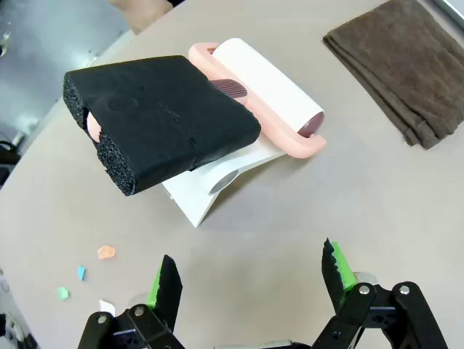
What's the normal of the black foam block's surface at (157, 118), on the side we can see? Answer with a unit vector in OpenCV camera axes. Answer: (0.41, -0.60, -0.68)
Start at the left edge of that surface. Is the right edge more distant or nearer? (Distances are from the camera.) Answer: More distant.
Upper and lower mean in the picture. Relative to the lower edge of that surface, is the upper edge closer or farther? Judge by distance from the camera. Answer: Farther.
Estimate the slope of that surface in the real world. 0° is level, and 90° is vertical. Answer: 46°.
